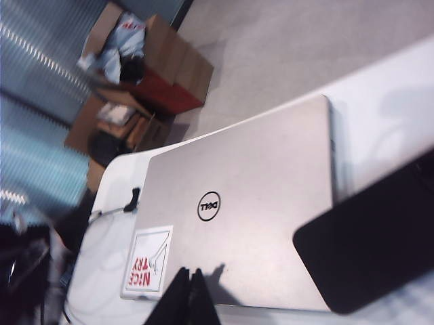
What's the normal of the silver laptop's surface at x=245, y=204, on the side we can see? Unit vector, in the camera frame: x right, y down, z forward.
x=-0.66, y=-0.40, z=-0.64
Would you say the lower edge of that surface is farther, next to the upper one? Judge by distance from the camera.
no
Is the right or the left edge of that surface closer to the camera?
right
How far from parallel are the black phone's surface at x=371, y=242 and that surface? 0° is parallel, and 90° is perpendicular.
8 deg
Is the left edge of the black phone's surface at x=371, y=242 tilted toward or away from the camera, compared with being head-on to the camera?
away
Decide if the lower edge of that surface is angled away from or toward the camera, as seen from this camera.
toward
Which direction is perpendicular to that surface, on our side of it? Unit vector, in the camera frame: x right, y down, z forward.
x=-0.54, y=-0.42, z=-0.73
